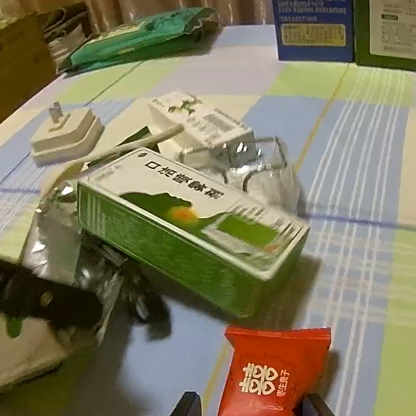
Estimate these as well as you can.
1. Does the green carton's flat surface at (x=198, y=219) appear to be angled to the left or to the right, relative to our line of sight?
To the right
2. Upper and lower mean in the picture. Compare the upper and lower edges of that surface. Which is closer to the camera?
The lower edge
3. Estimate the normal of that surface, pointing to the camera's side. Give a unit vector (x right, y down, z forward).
x=0.13, y=-0.76, z=-0.64
